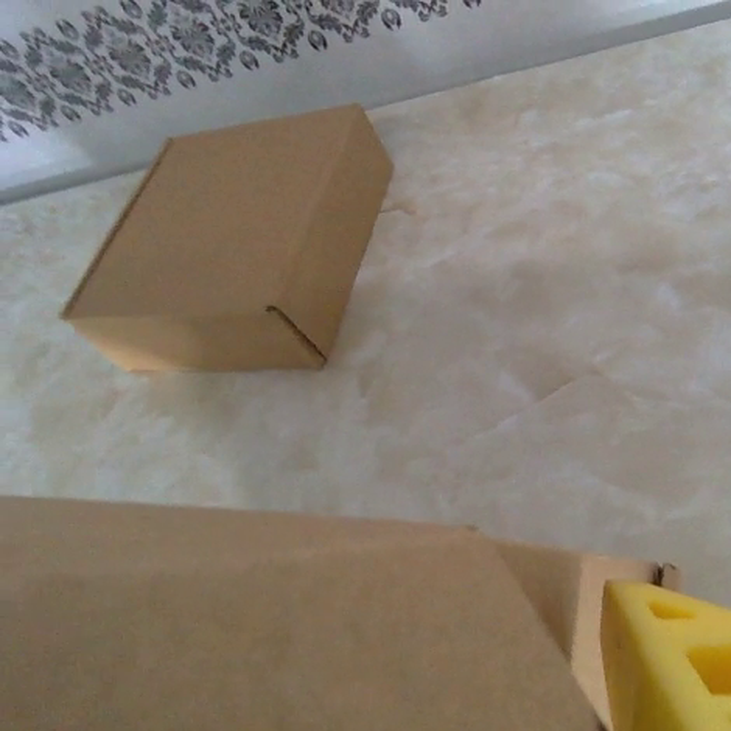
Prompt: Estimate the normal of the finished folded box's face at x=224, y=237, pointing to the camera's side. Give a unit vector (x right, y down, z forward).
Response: [-0.45, -0.51, -0.73]

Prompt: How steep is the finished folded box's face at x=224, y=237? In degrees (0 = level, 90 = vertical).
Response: 1 degree

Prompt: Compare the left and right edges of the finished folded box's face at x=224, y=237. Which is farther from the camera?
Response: left

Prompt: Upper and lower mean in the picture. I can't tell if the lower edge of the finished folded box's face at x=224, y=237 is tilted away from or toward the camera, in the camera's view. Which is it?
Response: toward

